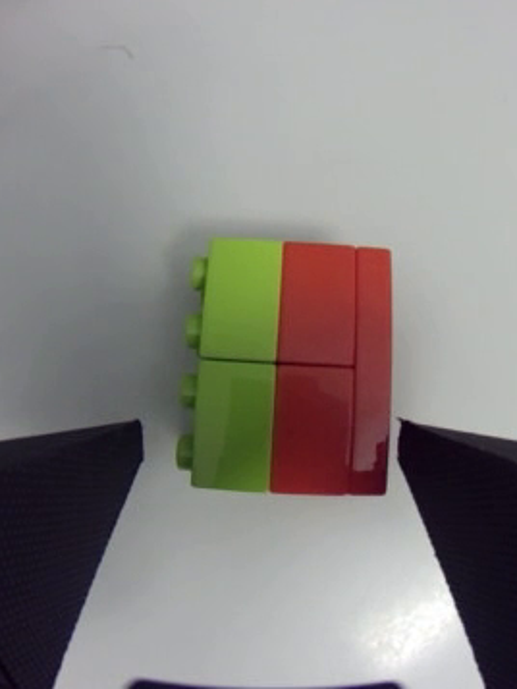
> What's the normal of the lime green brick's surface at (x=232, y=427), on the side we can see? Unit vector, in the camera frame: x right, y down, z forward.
[-0.03, -0.15, -0.99]
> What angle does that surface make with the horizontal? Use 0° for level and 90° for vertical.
0 degrees
